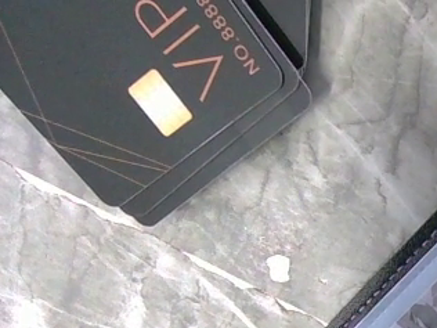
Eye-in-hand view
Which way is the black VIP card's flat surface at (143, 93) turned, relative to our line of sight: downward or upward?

Down.

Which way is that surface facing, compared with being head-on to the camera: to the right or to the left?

Left.

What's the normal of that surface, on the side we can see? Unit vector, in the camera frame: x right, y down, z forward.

[-0.53, 0.19, -0.83]

